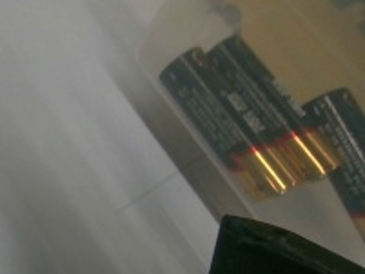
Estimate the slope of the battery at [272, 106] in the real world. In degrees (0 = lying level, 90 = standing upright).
0°.
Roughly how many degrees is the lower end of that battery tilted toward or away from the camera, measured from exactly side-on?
Toward the camera by 3°.
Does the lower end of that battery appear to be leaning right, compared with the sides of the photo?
Yes.
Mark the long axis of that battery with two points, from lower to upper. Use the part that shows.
[328, 174] and [221, 41]
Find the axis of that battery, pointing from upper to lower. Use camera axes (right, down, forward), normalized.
(0.56, 0.82, -0.10)
